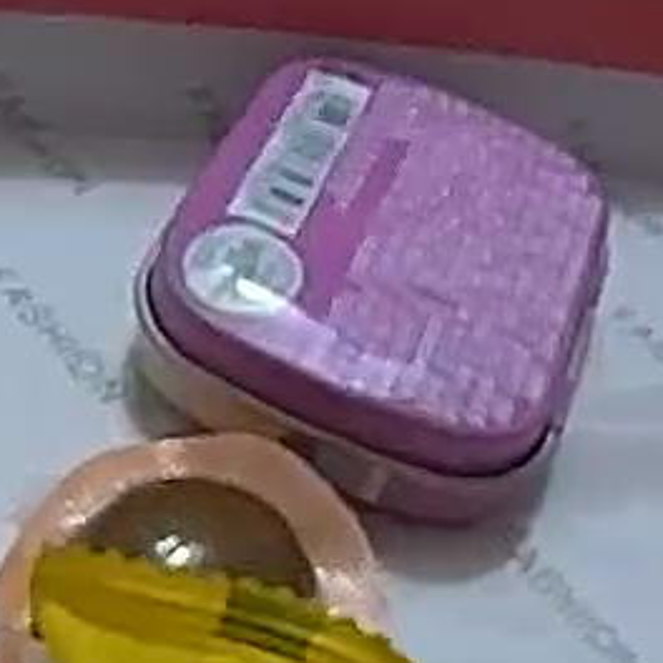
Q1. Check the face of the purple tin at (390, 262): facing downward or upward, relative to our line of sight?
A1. upward

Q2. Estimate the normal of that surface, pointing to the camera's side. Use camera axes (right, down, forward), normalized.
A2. x=0.29, y=-0.66, z=-0.70

